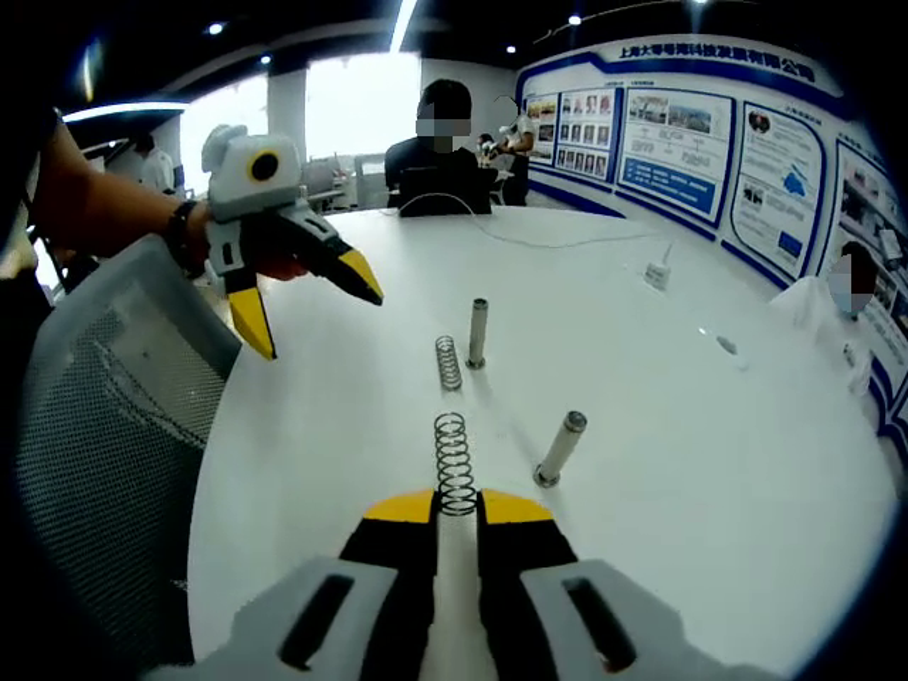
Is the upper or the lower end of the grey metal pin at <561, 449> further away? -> the lower end
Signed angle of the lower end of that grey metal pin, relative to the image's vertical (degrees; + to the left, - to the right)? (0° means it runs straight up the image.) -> 29
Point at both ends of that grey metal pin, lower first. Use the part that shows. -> <540, 485> and <580, 412>
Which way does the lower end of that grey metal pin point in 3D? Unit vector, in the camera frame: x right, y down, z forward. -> (-0.04, 0.80, 0.60)
